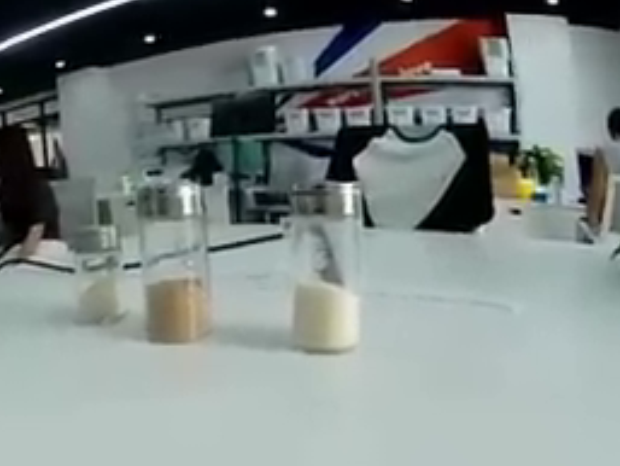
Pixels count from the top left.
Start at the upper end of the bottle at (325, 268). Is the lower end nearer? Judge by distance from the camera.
No
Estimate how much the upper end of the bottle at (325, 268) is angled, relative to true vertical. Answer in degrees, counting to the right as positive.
-1
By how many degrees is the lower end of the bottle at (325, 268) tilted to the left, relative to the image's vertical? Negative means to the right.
-1
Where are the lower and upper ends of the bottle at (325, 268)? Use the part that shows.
(325, 351) and (322, 184)
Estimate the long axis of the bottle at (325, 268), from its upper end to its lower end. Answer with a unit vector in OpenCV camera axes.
x=0.03, y=0.99, z=0.11
